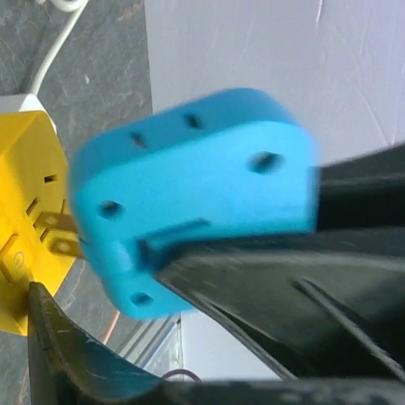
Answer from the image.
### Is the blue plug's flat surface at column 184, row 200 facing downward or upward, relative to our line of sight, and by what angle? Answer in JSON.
{"direction": "down", "degrees": 38}

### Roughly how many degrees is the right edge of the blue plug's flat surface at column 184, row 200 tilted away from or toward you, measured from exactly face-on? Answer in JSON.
{"direction": "away", "degrees": 15}

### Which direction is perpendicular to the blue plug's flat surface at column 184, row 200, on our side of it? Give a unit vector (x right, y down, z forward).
x=0.23, y=0.60, z=-0.76

